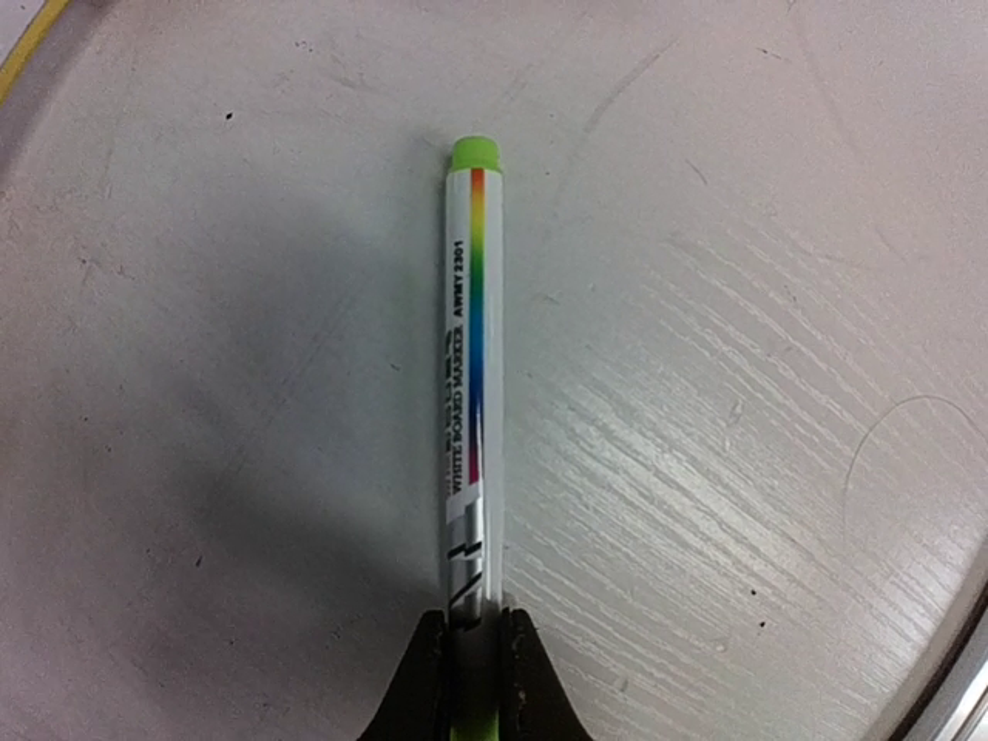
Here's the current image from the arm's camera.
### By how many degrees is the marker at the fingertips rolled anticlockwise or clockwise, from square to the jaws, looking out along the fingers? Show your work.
Ends: upper [474, 136]; lower [477, 740]
Axis, lower to upper (right, down, forward): x=-0.01, y=-0.99, z=0.10
Fingers: x=-0.02, y=-0.45, z=0.90
Result: 0 degrees.

